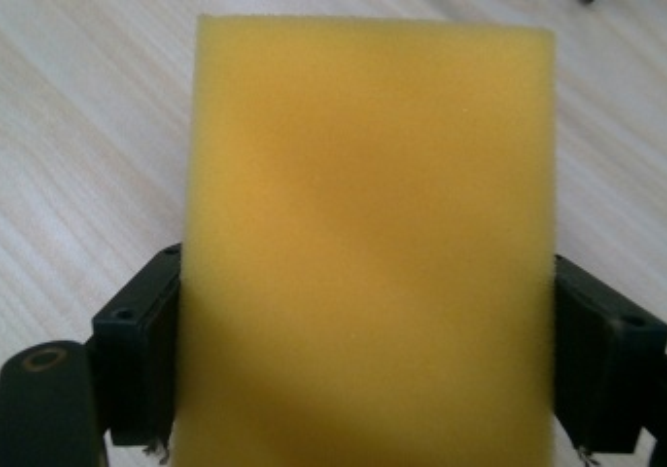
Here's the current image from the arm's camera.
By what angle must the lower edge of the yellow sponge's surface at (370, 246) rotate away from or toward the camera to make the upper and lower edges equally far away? turn it 3° toward the camera
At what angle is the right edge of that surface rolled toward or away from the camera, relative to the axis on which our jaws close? 1° toward
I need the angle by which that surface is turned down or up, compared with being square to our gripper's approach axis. 17° up
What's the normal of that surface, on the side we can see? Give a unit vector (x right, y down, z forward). [0.04, 0.02, -1.00]
